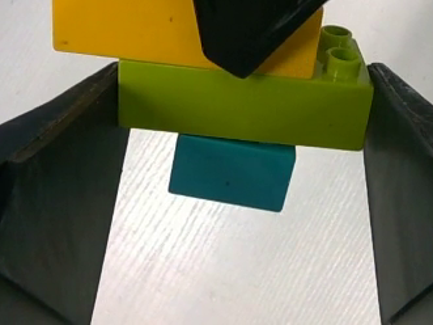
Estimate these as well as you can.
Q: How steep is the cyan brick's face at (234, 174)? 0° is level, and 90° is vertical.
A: 32 degrees
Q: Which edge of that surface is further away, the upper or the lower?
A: the lower edge
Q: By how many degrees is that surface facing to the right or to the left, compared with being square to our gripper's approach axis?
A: 1 degree to the left
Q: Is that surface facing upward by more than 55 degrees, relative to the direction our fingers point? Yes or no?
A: no
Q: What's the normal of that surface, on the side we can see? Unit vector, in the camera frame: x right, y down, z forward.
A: (-0.10, 0.56, -0.82)
